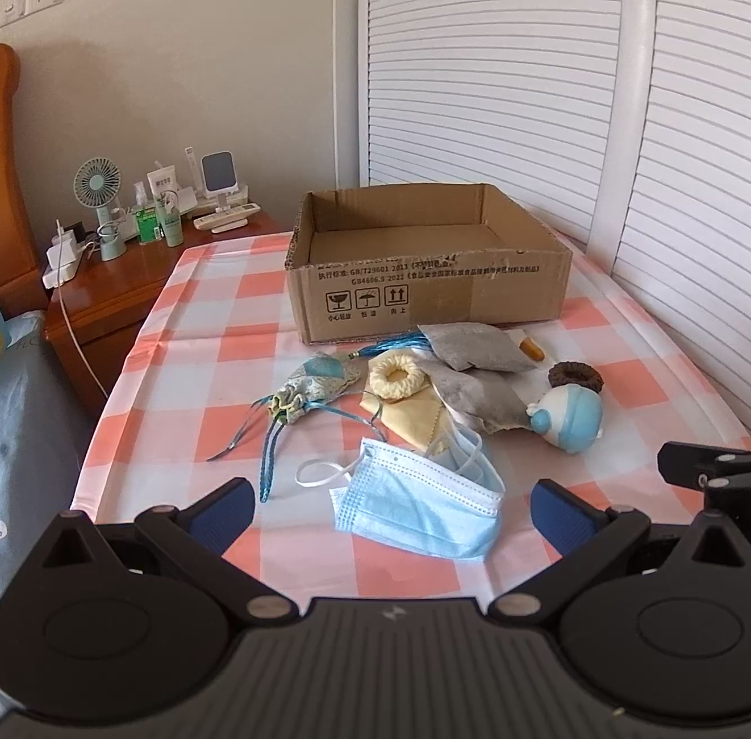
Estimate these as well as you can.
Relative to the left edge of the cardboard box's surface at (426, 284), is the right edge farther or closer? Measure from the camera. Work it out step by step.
Normal (right, down, forward): [0.12, 0.64, -0.76]
Result: farther
